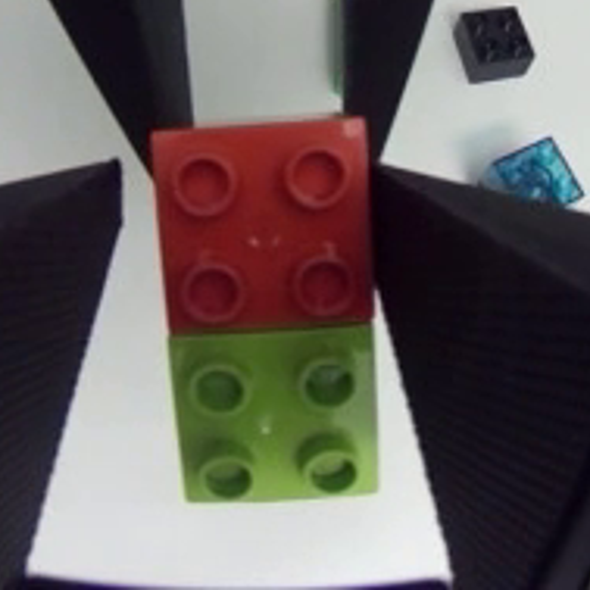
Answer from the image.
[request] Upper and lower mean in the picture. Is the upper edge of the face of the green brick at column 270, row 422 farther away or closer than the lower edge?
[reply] Closer
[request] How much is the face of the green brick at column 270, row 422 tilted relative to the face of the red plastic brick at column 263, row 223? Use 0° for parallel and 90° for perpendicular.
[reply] 3°
